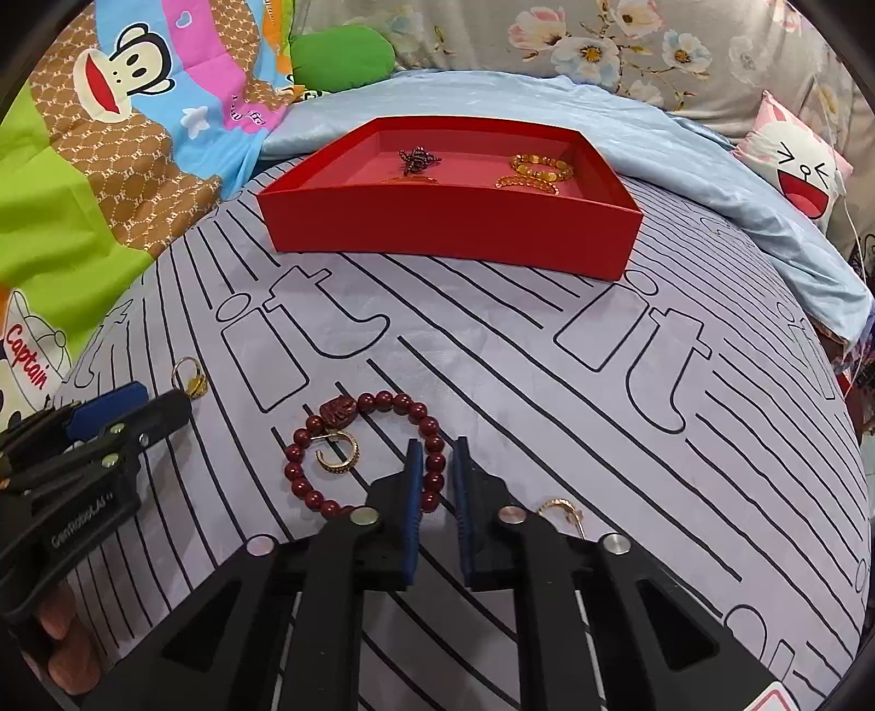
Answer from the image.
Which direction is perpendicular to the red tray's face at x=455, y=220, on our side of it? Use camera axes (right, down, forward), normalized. x=-0.19, y=0.78, z=-0.59
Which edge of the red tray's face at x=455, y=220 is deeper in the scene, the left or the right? The left edge.
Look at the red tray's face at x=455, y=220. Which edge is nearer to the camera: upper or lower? The upper edge.
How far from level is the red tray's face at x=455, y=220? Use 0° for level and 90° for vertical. 89 degrees.
